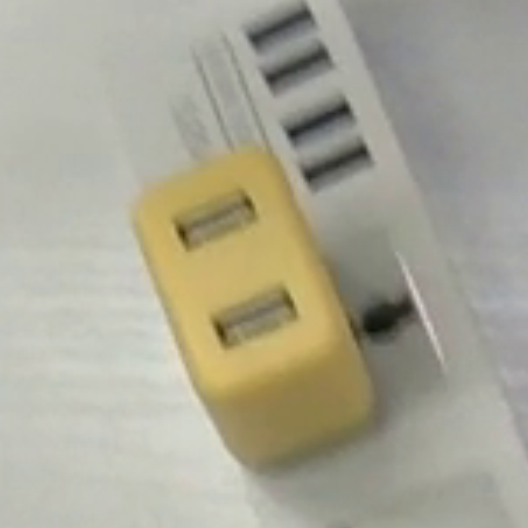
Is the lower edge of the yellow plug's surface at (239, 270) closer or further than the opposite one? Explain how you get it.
Normal (right, down, forward): [-0.19, -0.38, -0.91]
Result: closer

